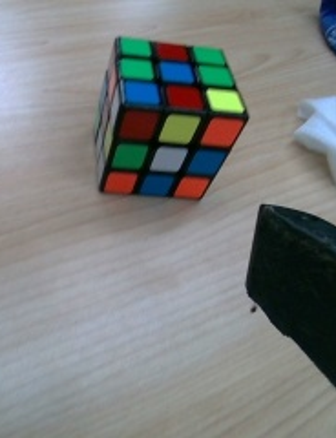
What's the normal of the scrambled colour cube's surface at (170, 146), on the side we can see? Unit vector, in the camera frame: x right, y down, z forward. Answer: (0.15, 0.78, -0.61)
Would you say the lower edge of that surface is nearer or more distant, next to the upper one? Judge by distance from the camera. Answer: more distant
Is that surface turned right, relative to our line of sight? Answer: yes
